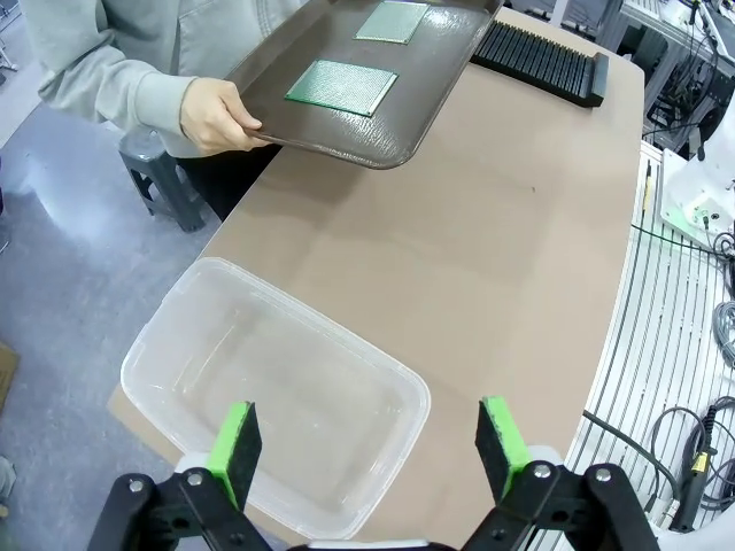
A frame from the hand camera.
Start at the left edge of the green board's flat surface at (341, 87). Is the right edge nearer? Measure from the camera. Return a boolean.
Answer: true
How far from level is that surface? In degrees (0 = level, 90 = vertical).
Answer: 9°
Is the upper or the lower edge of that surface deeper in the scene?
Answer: the upper edge
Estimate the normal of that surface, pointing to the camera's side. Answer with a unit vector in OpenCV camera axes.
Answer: (-0.16, -0.40, -0.90)
